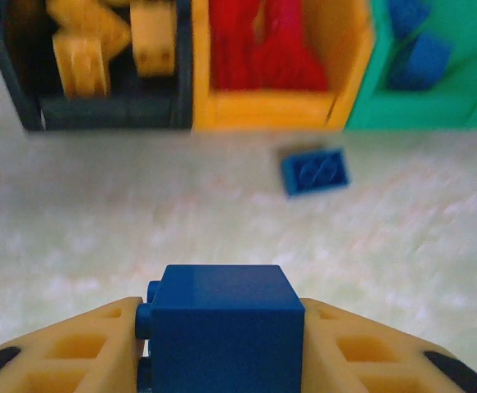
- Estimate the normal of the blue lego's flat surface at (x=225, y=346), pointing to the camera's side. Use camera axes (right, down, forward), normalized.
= (0.10, 0.14, -0.99)
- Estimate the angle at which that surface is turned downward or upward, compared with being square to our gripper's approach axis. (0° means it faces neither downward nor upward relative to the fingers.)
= 21° up.
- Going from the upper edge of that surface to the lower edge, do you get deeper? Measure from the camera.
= Yes.
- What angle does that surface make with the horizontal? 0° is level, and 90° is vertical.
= 18°.
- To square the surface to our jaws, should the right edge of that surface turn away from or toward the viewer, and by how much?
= Turn it 3° toward the viewer.
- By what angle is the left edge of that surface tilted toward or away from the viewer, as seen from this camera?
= 4° toward.
